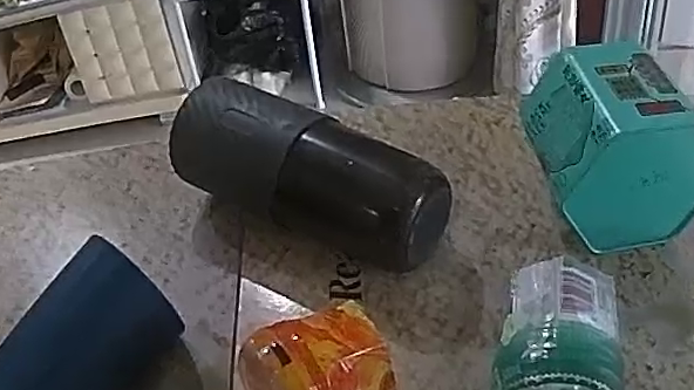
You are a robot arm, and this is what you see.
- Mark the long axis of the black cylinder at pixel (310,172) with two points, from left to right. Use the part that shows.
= (180,108) and (440,238)
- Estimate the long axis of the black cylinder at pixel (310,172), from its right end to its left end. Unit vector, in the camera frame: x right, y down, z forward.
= (-0.82, -0.42, 0.40)
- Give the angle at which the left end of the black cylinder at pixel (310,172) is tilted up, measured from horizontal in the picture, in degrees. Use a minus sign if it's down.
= 27
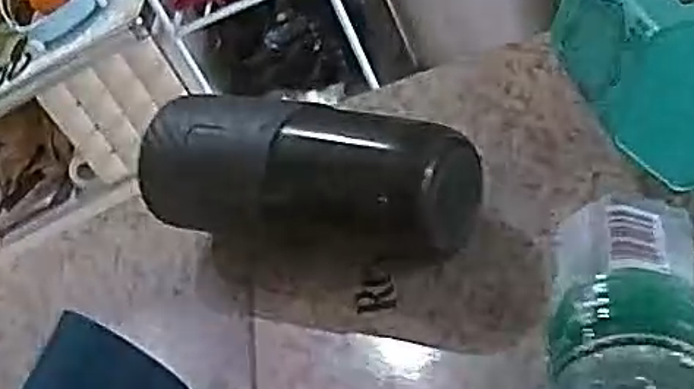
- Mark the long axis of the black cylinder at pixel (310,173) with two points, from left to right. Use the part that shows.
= (140,154) and (481,199)
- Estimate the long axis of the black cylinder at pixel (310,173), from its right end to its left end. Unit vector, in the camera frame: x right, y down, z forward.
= (-0.85, -0.14, 0.51)
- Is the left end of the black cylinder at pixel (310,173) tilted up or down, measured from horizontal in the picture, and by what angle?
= up by 8°
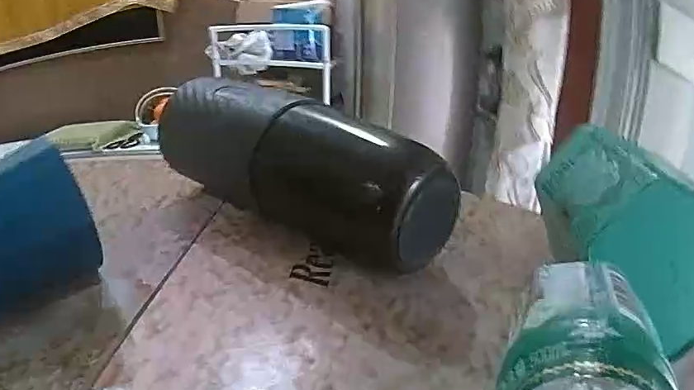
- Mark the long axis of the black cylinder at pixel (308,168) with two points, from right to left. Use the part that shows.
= (447,241) and (162,114)
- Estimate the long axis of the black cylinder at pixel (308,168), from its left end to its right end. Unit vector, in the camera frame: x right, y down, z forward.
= (0.77, 0.39, -0.51)
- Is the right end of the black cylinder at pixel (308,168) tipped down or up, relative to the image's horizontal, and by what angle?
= down by 24°
